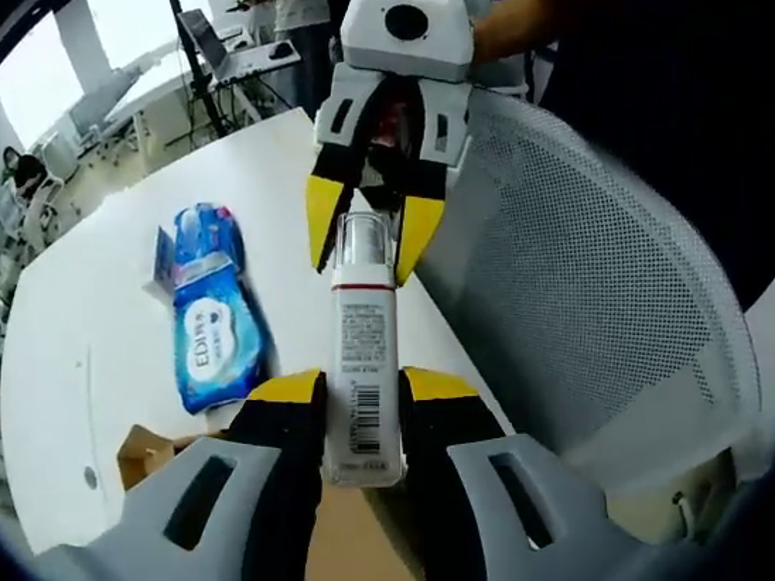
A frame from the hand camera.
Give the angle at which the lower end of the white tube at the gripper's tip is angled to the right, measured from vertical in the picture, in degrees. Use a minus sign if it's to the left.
0

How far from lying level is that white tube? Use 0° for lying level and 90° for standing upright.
4 deg

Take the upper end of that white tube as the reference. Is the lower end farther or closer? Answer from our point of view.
Closer

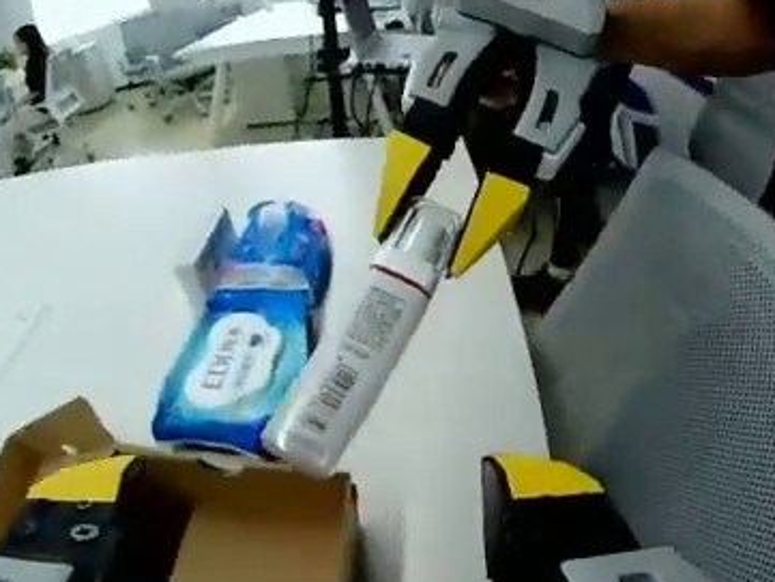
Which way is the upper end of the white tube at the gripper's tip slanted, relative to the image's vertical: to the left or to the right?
Right

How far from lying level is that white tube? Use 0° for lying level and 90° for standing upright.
19 deg

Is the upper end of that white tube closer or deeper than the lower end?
Deeper

